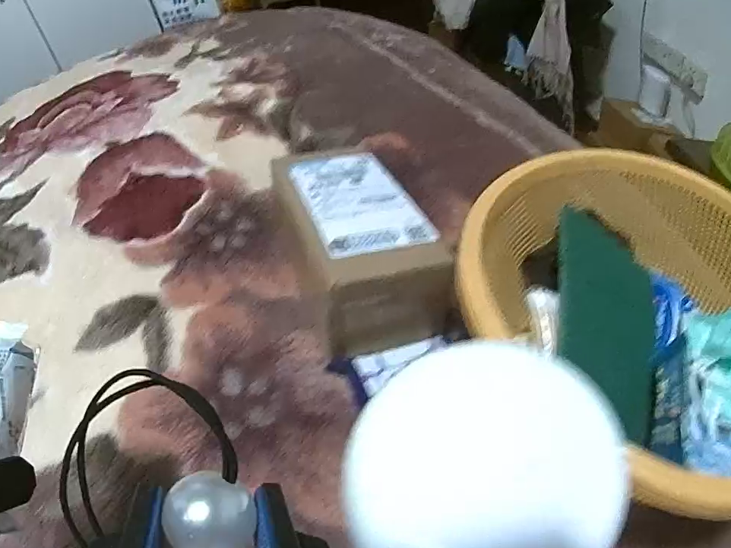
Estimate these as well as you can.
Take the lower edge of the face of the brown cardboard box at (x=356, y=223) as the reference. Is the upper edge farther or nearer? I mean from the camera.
farther
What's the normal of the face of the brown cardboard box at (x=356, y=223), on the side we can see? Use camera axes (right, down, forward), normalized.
(0.02, -0.75, -0.67)
